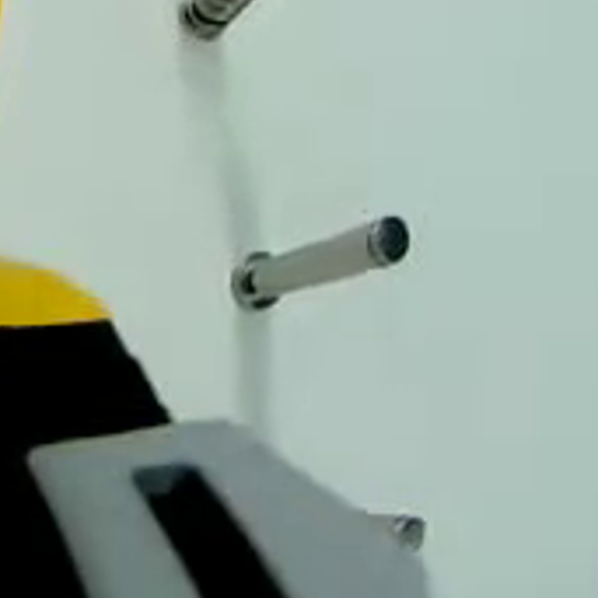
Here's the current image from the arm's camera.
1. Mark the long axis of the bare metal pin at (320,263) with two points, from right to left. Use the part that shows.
(408,233) and (231,288)
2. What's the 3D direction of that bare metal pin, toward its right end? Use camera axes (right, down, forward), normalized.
[0.60, -0.10, -0.79]
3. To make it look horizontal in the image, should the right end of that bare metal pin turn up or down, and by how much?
Turn it 17 deg down.
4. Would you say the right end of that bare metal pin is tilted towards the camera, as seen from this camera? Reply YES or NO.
YES
